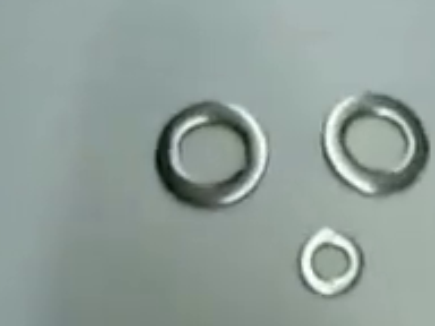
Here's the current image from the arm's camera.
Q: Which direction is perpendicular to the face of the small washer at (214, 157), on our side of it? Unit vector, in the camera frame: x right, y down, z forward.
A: x=-0.06, y=-0.41, z=-0.91
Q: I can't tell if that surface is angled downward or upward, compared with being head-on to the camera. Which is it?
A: up
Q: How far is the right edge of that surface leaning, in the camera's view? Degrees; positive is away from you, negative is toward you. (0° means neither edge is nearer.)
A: -4
